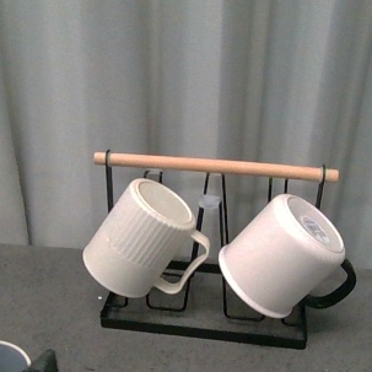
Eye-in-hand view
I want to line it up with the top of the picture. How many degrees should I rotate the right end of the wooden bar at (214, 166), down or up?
Turn it up by 4°.
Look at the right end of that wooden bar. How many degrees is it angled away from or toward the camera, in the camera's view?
Toward by 4°.
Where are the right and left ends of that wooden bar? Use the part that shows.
(338, 175) and (93, 157)
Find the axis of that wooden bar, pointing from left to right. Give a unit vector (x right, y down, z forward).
(0.99, 0.08, -0.12)
